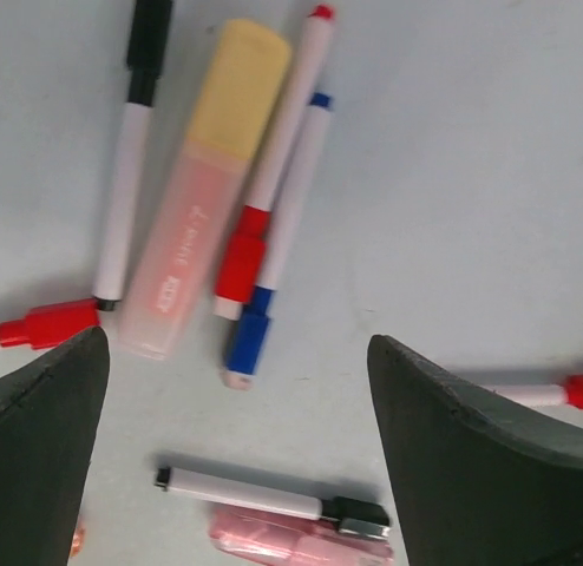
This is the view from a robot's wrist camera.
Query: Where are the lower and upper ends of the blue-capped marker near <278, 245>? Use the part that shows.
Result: <234, 388> and <324, 93>
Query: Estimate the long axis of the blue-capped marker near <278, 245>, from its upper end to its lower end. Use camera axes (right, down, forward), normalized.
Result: (-0.30, 0.95, 0.07)
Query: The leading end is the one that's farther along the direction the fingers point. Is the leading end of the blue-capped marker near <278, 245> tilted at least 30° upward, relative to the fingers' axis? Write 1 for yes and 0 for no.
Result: 1
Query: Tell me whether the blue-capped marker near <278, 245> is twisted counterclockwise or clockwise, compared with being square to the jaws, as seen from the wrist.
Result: Clockwise
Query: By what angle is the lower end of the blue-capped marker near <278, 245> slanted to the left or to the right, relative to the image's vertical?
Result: To the left by 17°
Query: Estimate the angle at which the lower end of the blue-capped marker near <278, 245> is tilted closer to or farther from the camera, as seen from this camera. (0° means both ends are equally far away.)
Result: 0°
